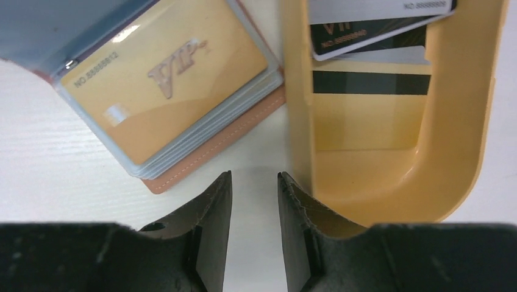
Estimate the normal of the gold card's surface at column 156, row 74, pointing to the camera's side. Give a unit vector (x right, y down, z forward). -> (0.14, 0.23, -0.96)
